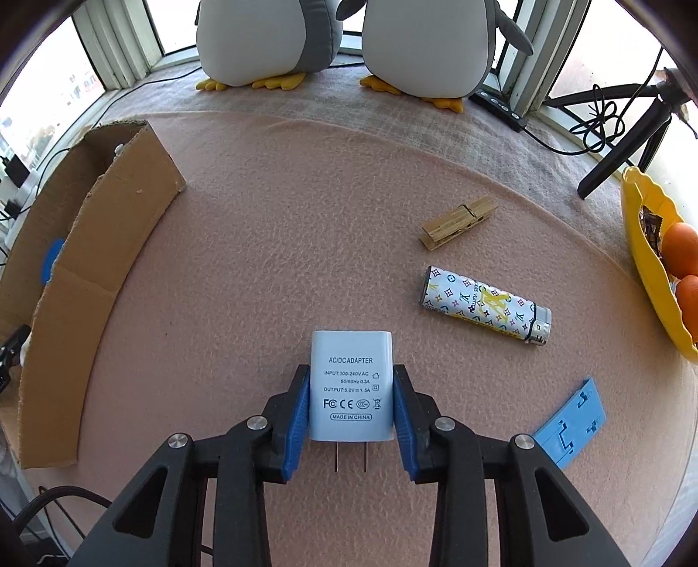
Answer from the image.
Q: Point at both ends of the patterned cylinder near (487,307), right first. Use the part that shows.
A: (550,331) and (422,284)
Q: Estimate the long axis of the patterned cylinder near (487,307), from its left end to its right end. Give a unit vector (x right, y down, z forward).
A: [0.95, 0.30, -0.11]
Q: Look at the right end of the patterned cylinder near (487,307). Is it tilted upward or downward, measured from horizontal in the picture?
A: Downward
